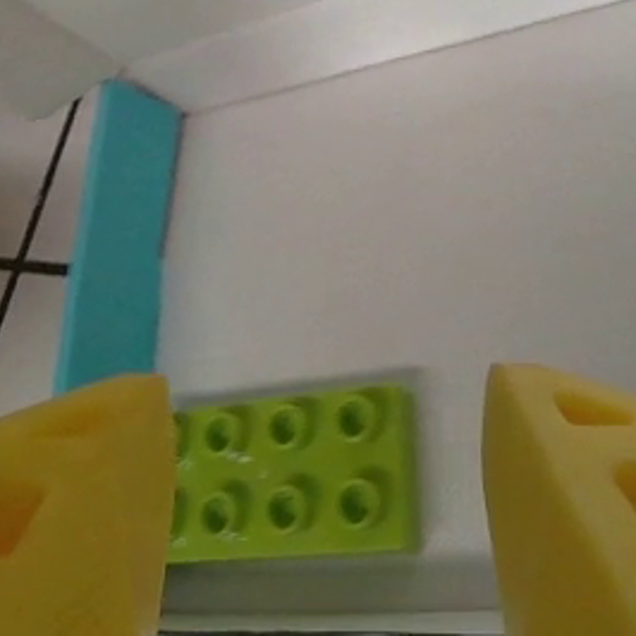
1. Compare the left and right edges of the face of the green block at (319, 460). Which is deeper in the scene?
Left.
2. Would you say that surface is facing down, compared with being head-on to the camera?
No.
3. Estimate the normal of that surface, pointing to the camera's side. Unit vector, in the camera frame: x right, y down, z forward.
(-0.42, -0.30, -0.86)
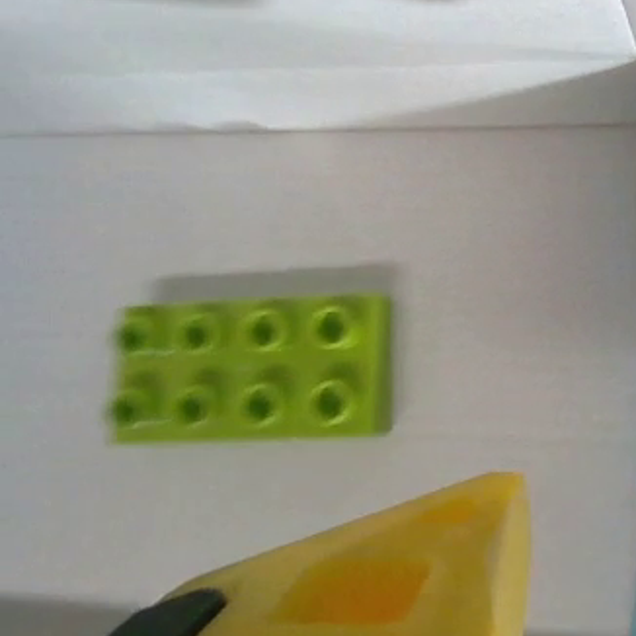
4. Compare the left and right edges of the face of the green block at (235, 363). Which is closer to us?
Right.
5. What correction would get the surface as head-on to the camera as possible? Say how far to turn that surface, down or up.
Turn it 6 degrees down.
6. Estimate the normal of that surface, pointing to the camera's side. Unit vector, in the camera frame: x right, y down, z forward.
(-0.48, -0.14, -0.86)
